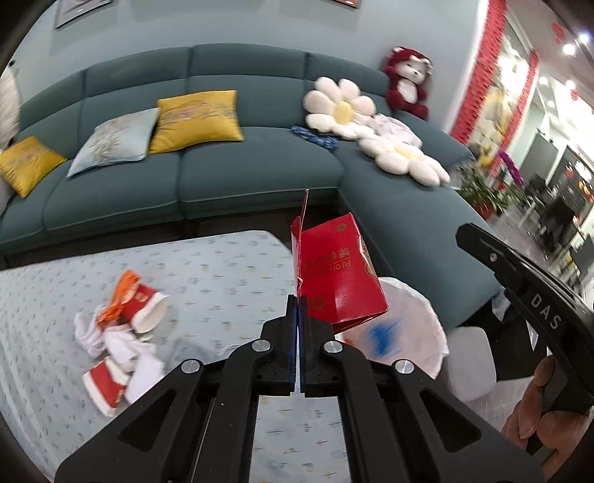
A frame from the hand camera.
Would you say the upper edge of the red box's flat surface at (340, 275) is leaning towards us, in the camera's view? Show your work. Normal (right, down, forward): (-0.26, -0.65, -0.71)
Result: No.
